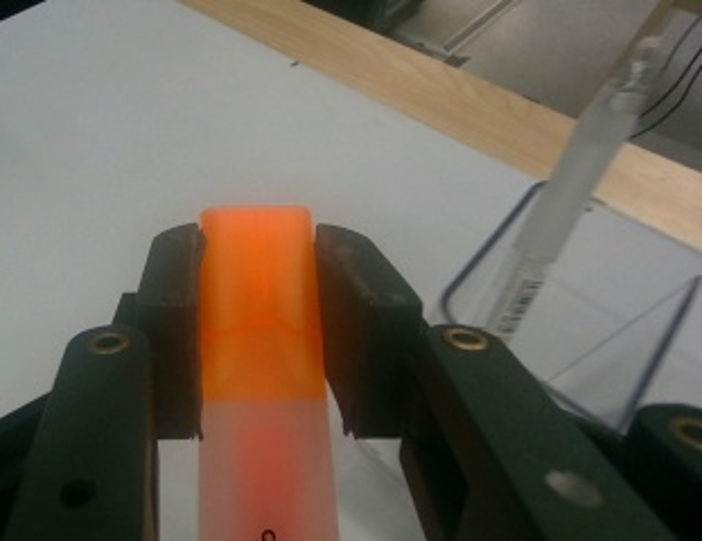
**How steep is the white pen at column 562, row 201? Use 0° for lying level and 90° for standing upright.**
63 deg

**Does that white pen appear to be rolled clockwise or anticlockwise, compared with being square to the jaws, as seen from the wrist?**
clockwise

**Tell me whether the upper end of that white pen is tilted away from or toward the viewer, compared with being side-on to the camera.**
toward the viewer

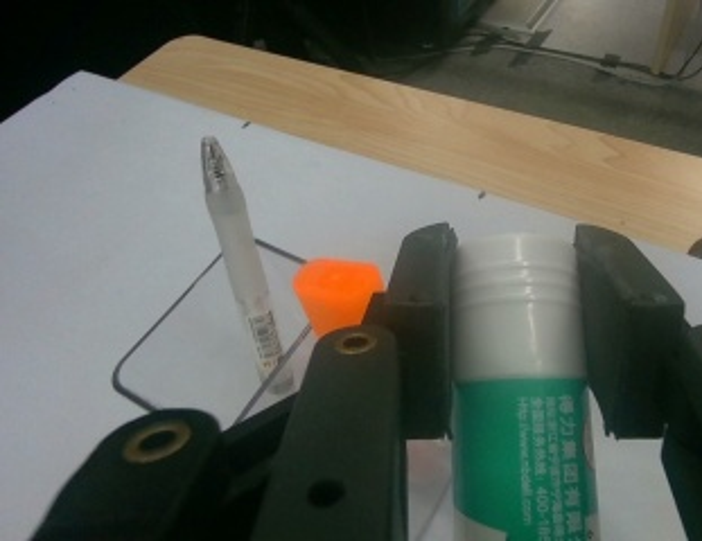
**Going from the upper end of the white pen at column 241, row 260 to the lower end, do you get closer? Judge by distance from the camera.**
nope

